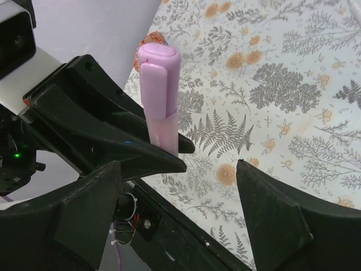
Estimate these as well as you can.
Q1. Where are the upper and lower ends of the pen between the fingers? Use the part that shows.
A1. (158, 42) and (164, 157)

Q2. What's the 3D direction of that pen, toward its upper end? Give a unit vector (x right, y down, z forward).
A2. x=0.03, y=-0.59, z=-0.81

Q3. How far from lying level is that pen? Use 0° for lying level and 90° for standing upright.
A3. 46 deg

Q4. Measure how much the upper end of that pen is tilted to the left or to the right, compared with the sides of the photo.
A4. left by 3 deg

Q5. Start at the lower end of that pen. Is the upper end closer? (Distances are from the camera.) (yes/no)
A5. yes

